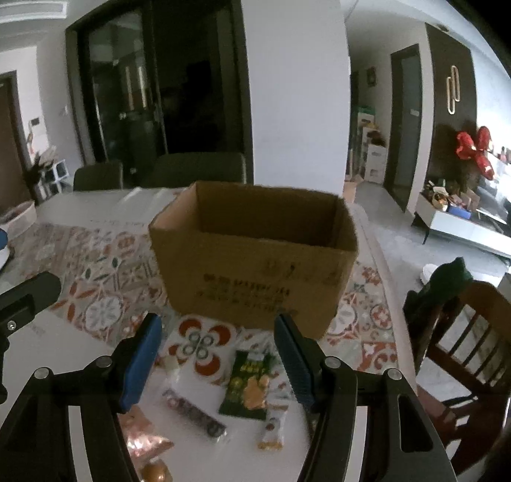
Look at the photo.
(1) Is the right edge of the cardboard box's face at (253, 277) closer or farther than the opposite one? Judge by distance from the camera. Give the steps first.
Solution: Normal (right, down, forward): x=-0.21, y=0.56, z=-0.80
Result: Closer.
